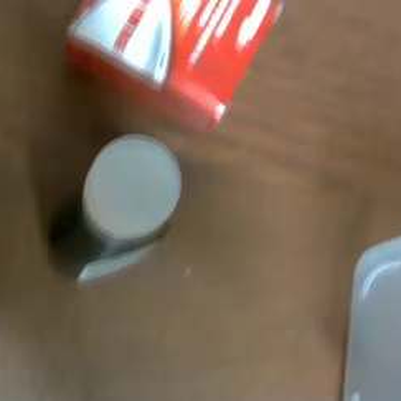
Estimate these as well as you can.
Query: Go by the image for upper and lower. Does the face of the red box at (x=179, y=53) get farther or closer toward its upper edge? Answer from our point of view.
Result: Farther.
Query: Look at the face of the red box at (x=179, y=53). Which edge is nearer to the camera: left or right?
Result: Left.
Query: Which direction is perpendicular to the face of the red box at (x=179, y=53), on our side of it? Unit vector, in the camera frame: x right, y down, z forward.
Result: (0.28, -0.12, -0.95)
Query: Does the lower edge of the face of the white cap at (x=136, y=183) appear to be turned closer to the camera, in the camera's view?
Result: Yep.
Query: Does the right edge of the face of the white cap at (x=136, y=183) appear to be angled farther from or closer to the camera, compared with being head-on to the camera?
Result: Farther.
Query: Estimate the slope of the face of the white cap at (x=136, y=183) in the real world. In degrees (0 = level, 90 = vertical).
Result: 6 degrees.
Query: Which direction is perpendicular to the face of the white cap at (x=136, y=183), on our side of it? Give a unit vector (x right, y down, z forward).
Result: (0.27, -0.16, -0.95)
